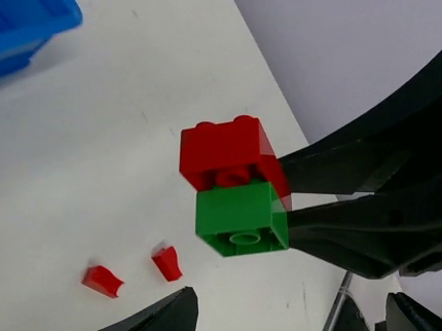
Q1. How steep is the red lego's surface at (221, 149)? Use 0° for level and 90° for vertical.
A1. 64 degrees.

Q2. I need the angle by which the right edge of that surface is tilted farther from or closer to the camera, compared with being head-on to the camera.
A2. Closer by 22 degrees.

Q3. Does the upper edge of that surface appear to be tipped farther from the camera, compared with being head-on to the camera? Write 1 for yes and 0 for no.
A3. 1

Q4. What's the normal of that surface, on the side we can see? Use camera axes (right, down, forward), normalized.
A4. [-0.33, -0.44, -0.84]

